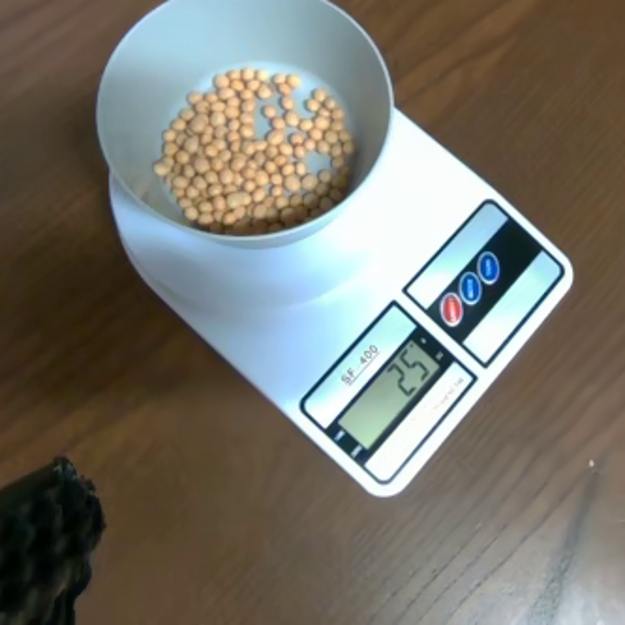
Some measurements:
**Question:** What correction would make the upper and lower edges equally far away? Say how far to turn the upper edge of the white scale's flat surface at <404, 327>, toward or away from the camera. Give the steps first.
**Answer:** Normal (right, down, forward): [0.03, -0.16, -0.99]
Result: Turn it toward the camera by 8 deg.

